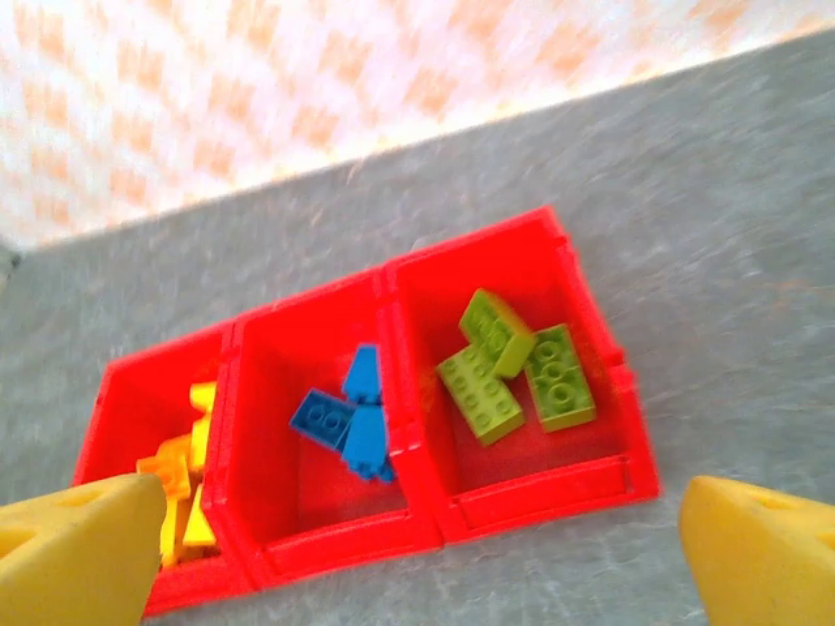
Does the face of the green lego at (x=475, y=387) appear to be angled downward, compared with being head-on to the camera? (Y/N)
N
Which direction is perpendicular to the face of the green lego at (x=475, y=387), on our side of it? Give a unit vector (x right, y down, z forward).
[-0.35, -0.51, -0.79]
